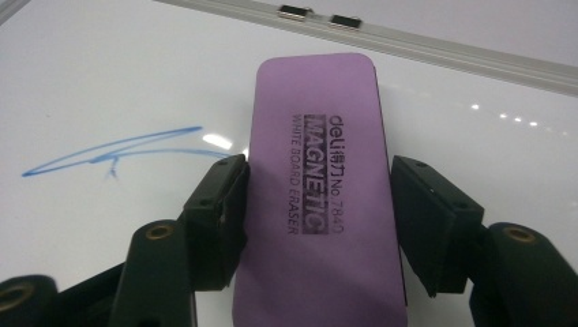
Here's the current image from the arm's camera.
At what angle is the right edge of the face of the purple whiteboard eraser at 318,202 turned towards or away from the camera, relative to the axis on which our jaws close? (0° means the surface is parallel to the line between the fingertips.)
8° towards
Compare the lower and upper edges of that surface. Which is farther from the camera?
upper
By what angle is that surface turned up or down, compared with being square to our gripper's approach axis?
42° up
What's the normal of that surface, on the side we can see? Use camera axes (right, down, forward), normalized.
[-0.13, -0.41, -0.90]
